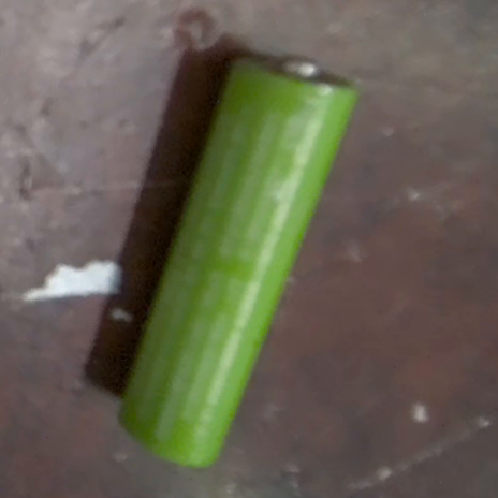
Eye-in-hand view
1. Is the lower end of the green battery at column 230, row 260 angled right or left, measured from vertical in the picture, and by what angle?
19° left
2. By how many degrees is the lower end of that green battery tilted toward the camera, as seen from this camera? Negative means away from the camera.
-20
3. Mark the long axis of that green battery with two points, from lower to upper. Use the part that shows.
column 163, row 457 and column 298, row 58
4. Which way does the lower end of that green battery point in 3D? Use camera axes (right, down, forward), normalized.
(-0.31, 0.90, 0.31)
